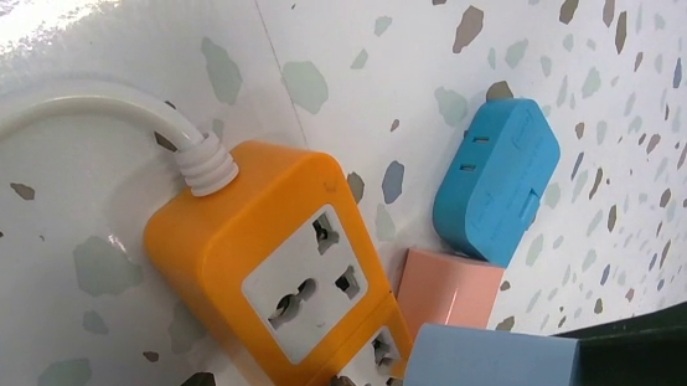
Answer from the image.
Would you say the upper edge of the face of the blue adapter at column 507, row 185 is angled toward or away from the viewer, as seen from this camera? toward the viewer
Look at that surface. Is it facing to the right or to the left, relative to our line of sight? to the right
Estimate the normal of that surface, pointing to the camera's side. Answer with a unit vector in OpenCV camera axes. [0.67, 0.13, -0.73]
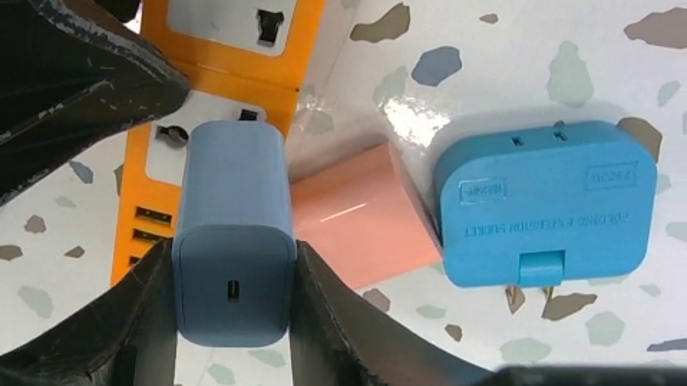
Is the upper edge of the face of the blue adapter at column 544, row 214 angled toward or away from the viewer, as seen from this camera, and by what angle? toward the viewer by 33 degrees
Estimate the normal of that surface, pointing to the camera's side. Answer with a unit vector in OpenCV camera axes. [0.01, 0.50, -0.87]
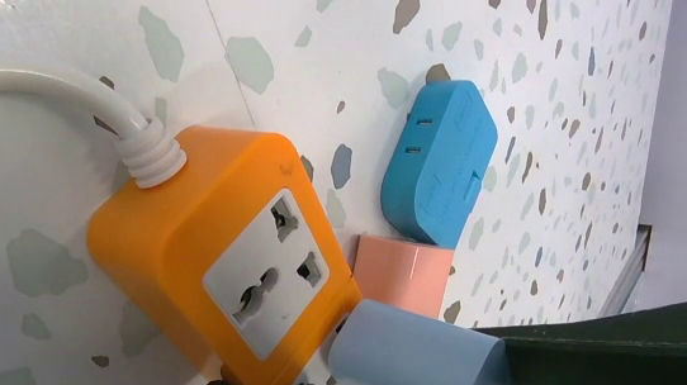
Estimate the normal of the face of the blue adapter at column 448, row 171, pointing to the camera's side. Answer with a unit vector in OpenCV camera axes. [0.77, 0.11, -0.62]
